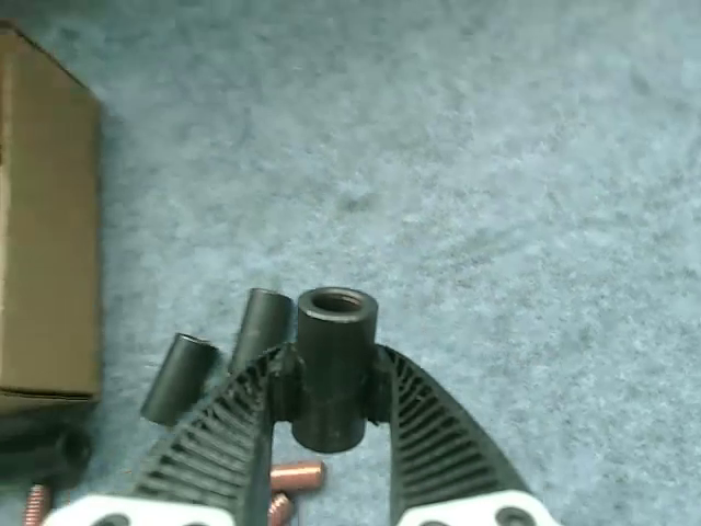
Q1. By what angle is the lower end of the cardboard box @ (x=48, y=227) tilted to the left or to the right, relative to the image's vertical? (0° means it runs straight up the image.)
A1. left by 1 deg

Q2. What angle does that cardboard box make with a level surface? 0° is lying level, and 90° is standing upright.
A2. 1 deg

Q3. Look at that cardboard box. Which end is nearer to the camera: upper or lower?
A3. lower

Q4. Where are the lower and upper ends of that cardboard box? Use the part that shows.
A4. (x=46, y=418) and (x=52, y=31)

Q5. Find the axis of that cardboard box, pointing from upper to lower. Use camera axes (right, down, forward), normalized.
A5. (0.16, 0.95, -0.28)

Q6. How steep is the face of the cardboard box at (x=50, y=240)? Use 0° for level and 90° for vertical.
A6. 89 deg

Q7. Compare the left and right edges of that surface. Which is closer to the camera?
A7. left

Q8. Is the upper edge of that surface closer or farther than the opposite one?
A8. farther

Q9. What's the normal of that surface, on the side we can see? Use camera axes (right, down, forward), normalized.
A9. (0.96, -0.21, -0.17)

